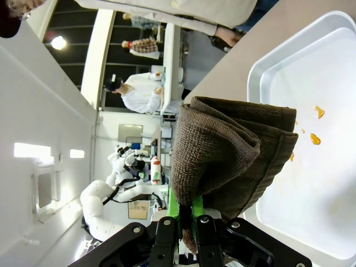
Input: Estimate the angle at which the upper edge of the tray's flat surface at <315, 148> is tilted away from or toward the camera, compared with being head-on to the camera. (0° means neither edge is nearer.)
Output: away from the camera by 2°
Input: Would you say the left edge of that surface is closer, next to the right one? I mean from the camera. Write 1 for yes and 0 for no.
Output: 0
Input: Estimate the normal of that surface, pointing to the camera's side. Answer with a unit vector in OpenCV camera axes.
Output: x=-0.98, y=-0.05, z=-0.20
